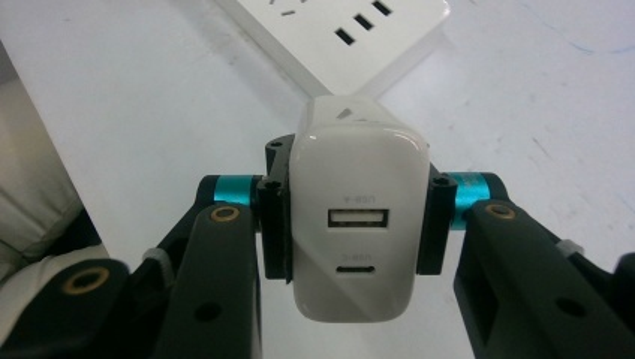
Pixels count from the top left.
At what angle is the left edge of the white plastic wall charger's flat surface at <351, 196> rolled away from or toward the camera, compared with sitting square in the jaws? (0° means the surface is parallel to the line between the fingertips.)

1 degree away from the camera

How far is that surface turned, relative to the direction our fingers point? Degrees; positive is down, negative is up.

1

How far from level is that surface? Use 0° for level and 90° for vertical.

34 degrees

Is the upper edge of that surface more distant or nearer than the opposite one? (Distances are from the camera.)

Nearer

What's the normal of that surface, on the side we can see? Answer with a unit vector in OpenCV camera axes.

(-0.02, 0.33, -0.94)

